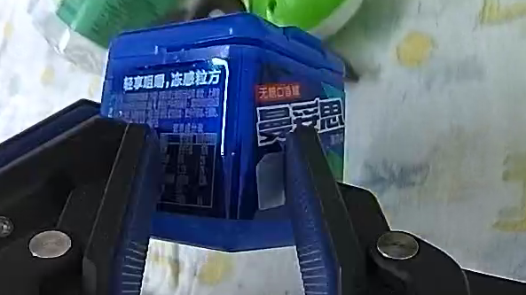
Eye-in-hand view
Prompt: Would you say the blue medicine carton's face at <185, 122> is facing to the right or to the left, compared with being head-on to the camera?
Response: left

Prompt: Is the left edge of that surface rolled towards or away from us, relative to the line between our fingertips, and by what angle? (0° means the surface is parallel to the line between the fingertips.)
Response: 40 degrees away

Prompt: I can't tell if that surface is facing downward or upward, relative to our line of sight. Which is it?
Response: up

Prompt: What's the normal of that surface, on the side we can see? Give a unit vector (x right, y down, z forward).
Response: [-0.58, -0.08, -0.81]

